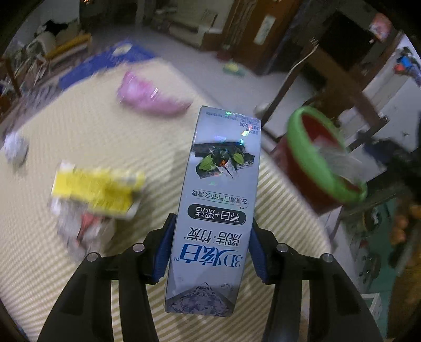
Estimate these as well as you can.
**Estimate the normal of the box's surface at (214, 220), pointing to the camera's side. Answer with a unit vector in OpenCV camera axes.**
x=0.12, y=-0.32, z=-0.94

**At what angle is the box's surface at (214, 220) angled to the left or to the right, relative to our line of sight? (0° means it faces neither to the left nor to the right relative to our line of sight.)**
8° right

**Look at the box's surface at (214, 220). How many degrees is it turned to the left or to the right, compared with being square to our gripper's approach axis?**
7° right

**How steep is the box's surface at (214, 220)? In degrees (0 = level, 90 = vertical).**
10°

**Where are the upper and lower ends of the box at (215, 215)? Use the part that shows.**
(232, 110) and (195, 318)

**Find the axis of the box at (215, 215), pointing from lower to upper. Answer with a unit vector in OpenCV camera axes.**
x=0.17, y=-0.93, z=0.33

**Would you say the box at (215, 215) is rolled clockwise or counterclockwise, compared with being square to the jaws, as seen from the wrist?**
CW

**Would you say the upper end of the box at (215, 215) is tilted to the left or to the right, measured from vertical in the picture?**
right

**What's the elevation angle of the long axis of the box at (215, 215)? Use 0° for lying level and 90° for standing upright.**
8°

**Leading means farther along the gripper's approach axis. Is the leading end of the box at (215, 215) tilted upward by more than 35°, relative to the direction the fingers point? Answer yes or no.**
yes

